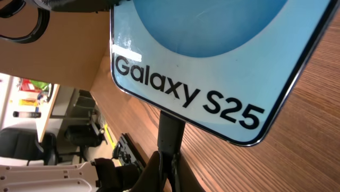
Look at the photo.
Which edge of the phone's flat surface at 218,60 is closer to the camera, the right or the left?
Right
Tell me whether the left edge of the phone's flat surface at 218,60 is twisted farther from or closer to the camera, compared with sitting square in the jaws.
Farther
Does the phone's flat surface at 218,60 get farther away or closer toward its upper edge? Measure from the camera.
Closer
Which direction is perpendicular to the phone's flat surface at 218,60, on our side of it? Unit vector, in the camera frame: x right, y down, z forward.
(-0.48, 0.34, -0.81)
